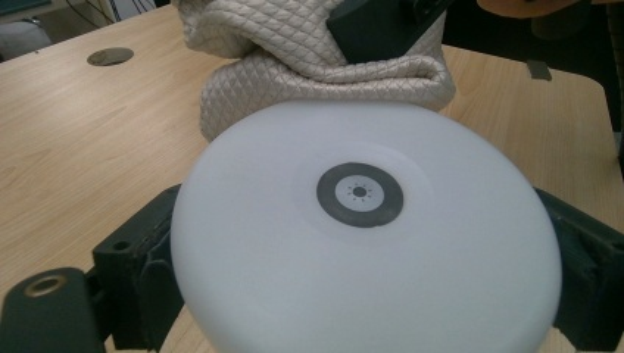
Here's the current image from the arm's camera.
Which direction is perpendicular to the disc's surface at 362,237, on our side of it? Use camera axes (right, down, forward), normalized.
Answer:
[0.02, -0.71, -0.71]
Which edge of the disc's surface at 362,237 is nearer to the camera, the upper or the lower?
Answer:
Lower
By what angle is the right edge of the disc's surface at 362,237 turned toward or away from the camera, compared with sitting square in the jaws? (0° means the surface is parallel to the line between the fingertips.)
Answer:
1° away
